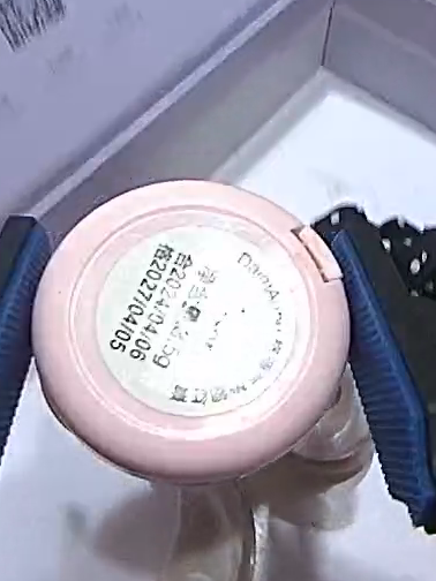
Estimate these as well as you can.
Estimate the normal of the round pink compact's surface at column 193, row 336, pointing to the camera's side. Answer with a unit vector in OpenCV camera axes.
(0.05, -0.30, -0.95)
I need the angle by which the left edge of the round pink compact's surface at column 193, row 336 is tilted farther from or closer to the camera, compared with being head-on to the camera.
Closer to the camera by 1°.
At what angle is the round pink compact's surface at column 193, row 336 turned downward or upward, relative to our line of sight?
Upward by 14°.
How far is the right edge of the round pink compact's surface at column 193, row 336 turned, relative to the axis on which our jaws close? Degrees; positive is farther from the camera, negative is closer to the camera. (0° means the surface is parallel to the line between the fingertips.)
-1
